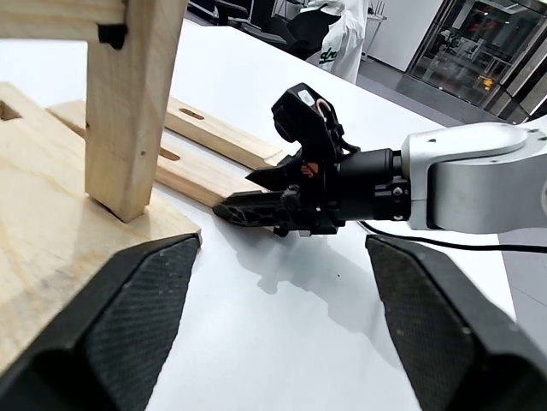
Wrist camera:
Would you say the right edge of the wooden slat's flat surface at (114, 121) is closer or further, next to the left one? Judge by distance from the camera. Closer.
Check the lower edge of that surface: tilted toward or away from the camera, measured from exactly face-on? Away from the camera.
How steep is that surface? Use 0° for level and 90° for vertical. 84 deg.
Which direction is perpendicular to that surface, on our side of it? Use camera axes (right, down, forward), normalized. x=-0.38, y=0.44, z=-0.81
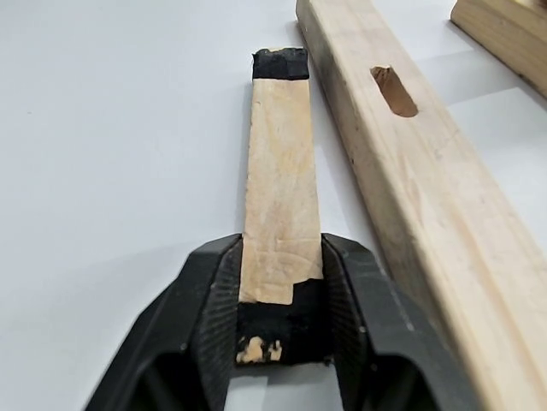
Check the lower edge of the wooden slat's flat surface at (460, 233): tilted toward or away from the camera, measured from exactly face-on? Toward the camera.
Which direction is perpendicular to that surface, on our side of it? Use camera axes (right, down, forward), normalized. x=0.00, y=-0.57, z=-0.82
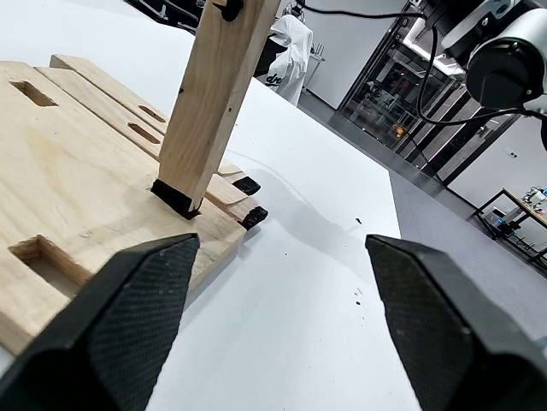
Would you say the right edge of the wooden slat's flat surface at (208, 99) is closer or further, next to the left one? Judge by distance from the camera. Closer.
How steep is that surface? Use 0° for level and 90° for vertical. 76 deg.
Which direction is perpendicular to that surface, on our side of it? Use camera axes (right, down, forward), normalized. x=-0.18, y=0.23, z=-0.96
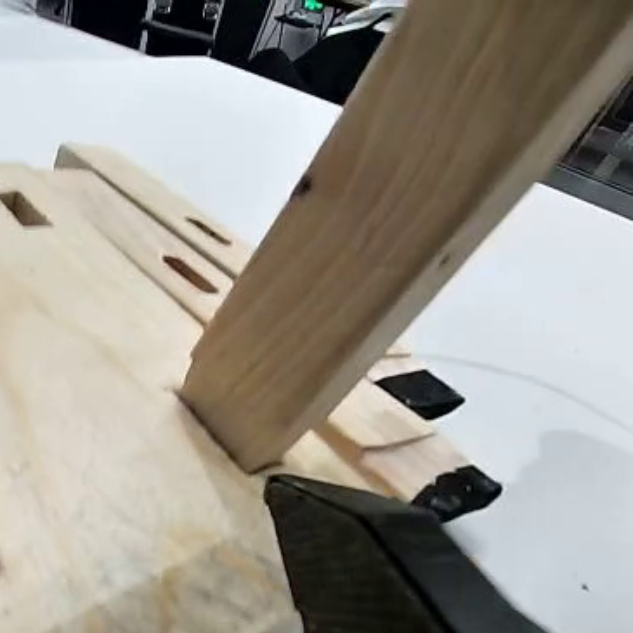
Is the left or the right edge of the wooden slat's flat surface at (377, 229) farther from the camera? The left edge.
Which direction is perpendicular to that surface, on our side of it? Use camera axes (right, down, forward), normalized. x=-0.46, y=0.01, z=-0.89
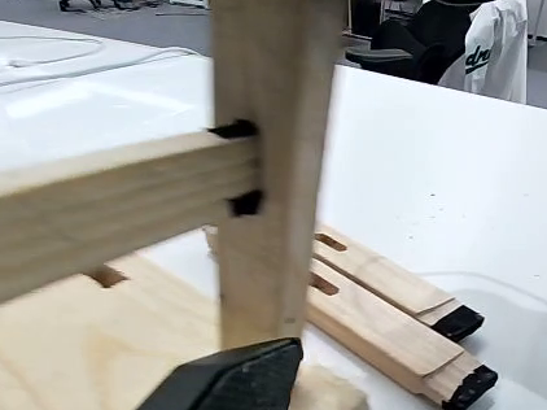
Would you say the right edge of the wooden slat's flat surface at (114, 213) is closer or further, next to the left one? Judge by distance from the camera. Further.
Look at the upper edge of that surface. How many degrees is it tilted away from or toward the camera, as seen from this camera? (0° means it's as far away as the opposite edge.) 18 deg toward the camera.
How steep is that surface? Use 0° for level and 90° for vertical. 90 deg.
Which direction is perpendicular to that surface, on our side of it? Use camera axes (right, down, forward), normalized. x=0.65, y=0.28, z=-0.71
